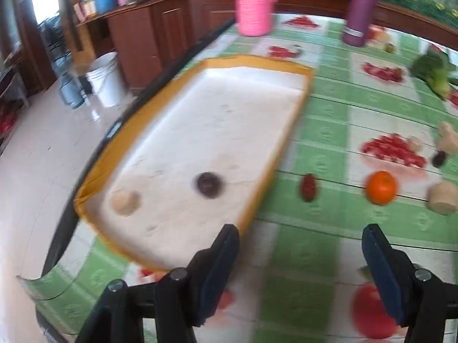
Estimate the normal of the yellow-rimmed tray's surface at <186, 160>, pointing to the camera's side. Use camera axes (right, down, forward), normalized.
x=-0.16, y=-0.58, z=-0.80
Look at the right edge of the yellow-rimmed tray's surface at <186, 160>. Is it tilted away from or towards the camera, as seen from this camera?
Towards
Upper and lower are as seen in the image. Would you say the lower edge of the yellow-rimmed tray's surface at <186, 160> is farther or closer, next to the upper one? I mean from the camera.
Closer
